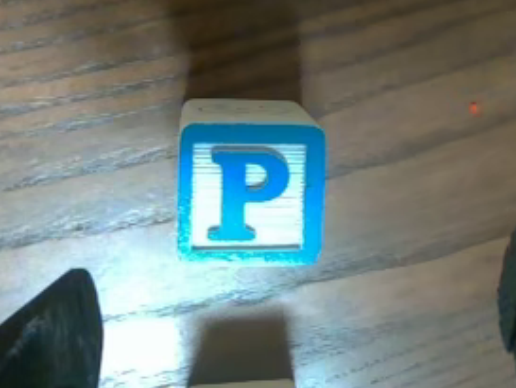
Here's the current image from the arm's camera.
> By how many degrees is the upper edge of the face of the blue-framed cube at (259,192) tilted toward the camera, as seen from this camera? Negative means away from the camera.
18
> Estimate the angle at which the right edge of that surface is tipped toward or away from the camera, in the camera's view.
6 deg away
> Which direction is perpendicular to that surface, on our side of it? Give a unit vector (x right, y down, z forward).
[0.09, 0.30, -0.95]
